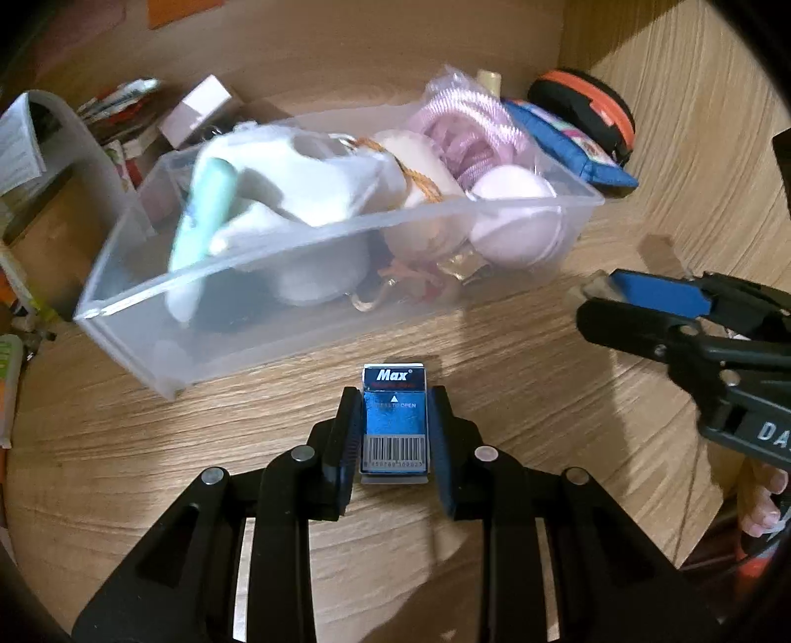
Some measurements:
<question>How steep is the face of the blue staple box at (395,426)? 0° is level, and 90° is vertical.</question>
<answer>7°</answer>
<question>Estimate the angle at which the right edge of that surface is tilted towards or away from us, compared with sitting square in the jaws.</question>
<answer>towards by 3°</answer>
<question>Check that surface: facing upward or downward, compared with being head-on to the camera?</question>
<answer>up</answer>
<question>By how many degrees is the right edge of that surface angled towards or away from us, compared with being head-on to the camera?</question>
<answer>towards by 2°</answer>
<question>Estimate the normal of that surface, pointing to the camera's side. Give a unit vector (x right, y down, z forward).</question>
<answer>x=-0.03, y=-0.50, z=-0.86</answer>
